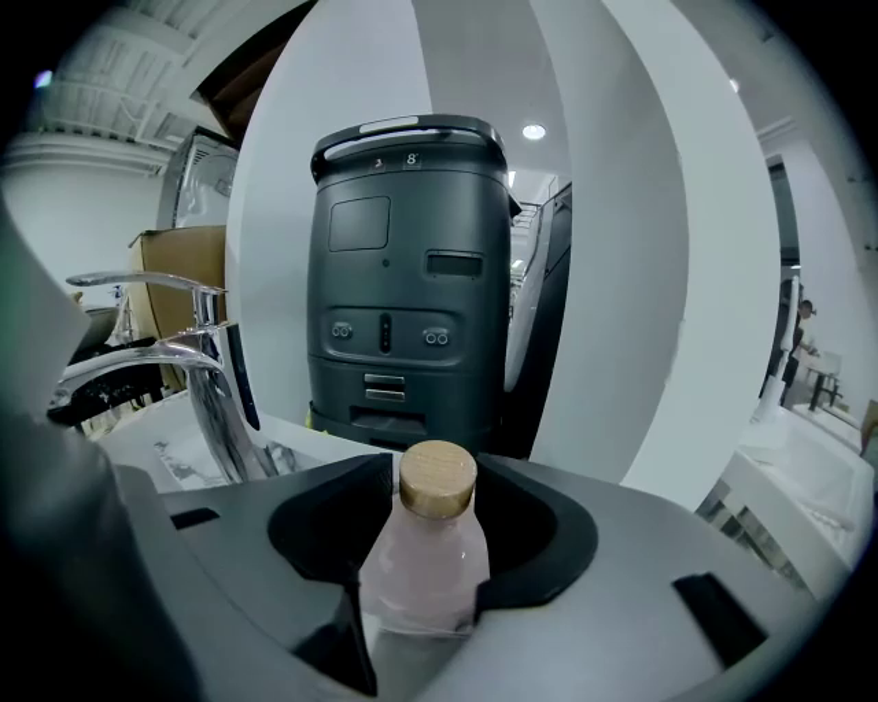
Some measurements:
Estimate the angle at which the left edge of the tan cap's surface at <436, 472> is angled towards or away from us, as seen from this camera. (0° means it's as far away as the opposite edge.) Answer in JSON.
{"direction": "towards", "degrees": 2}
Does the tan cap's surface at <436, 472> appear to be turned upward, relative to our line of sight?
Yes
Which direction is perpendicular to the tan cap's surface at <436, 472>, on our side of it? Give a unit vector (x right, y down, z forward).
(0.03, -0.85, -0.52)
